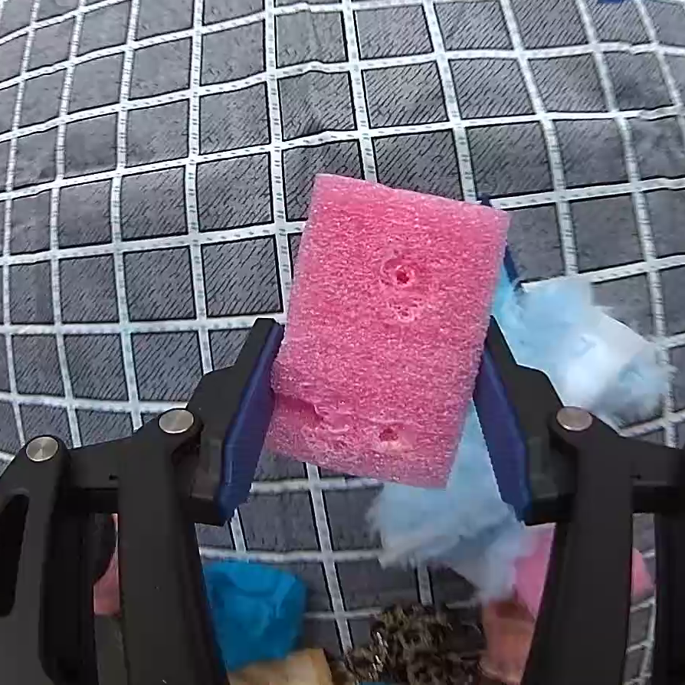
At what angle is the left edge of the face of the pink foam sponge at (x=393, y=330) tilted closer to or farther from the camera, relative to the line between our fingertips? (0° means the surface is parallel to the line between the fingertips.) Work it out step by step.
Normal (right, down, forward): [-0.11, 0.12, -0.99]
Line between the fingertips: [1.00, 0.01, -0.05]
Result: Farther by 3°.
